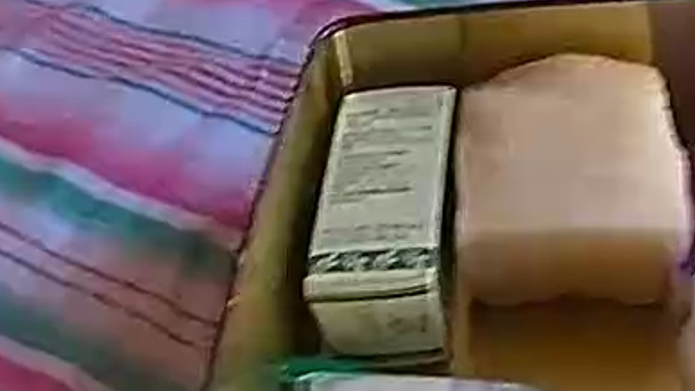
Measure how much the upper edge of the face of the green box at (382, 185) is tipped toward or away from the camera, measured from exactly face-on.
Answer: away by 48°
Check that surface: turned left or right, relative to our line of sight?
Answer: left
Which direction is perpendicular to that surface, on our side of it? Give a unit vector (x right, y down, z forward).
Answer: (-0.21, -0.72, -0.66)
